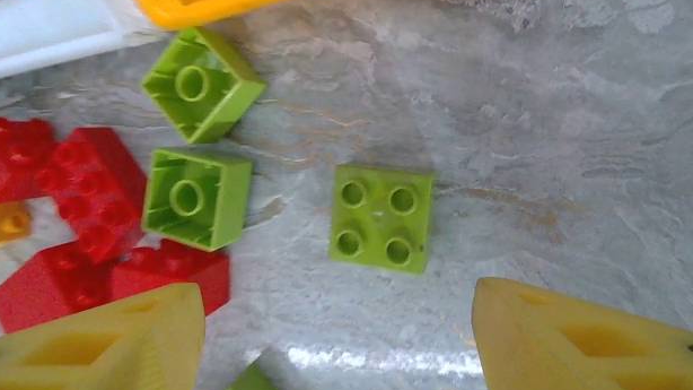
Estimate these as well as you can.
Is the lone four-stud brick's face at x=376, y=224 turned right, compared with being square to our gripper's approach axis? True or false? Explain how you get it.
Normal (right, down, forward): [-0.28, 0.11, -0.95]
Fingers: [-0.03, -0.54, 0.84]
Result: False

